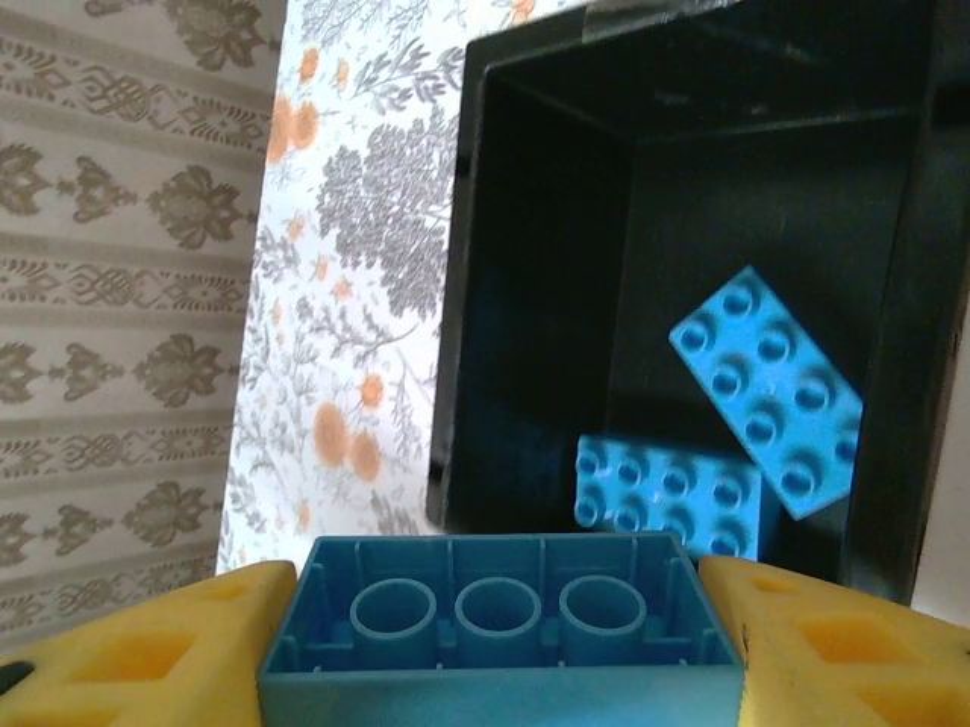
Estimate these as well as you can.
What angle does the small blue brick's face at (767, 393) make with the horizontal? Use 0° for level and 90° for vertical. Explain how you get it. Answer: Normal (right, down, forward): [-0.67, -0.03, -0.74]
Up: [-0.72, 0.01, -0.69]
Result: 5 deg
